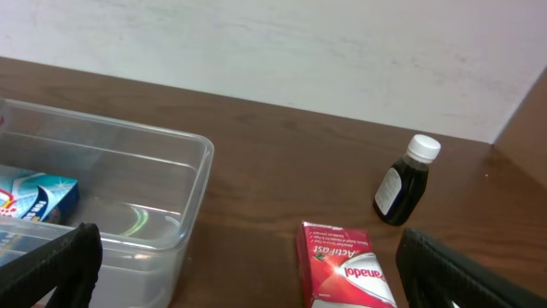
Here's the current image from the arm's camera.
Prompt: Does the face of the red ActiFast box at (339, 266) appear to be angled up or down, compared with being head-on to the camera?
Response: Up

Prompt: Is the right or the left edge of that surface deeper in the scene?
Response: Right

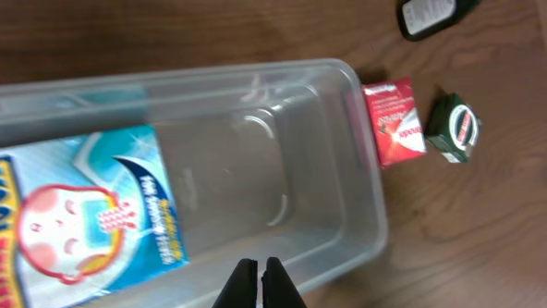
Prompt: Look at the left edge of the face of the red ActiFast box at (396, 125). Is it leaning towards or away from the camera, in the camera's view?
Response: Towards

